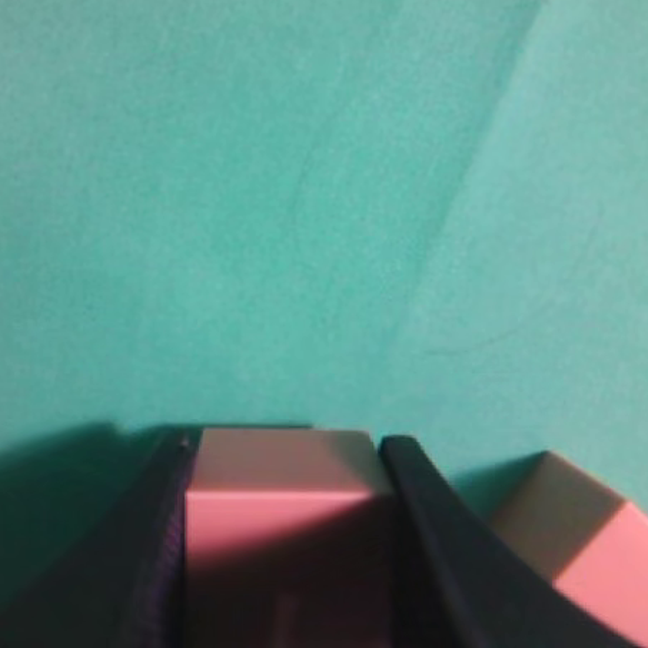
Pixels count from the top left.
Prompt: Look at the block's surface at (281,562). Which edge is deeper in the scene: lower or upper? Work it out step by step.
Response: Normal (right, down, forward): (0.08, 0.17, -0.98)
Result: Lower.

